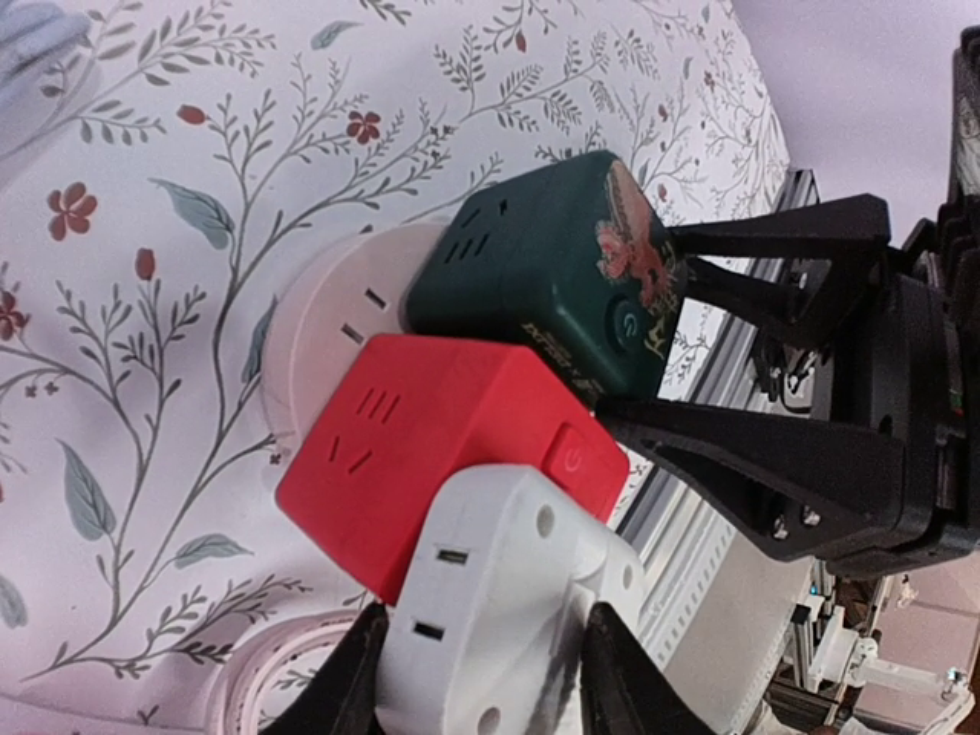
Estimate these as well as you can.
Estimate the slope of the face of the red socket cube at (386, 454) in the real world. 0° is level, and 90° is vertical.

85°

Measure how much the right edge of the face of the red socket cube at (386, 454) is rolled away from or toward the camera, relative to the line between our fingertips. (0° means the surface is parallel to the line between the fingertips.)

36° toward

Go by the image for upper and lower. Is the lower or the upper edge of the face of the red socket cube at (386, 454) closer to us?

lower

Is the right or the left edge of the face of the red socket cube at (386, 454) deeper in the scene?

left

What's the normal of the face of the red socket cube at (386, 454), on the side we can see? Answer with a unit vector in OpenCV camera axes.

x=-0.58, y=-0.52, z=-0.63

